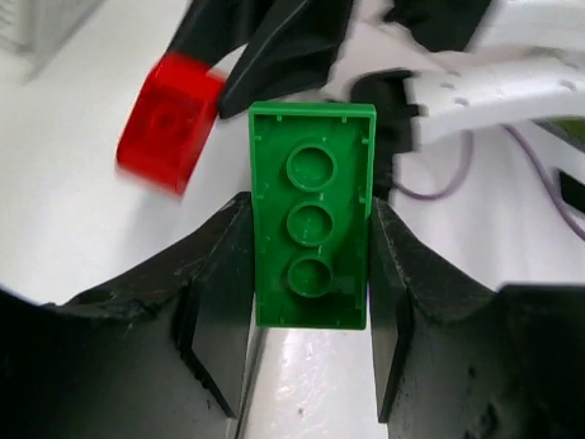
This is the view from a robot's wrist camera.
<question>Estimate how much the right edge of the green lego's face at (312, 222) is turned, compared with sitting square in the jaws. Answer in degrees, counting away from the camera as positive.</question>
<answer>3</answer>
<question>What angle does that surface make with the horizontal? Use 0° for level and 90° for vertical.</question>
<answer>55 deg</answer>
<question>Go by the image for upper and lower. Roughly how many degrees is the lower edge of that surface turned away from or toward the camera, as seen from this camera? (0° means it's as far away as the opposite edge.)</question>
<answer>23 deg away</answer>
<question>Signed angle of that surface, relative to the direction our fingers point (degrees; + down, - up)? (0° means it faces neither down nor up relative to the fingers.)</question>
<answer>-36</answer>
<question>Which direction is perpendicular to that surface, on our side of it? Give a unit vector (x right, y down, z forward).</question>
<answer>(-0.03, 0.38, -0.92)</answer>
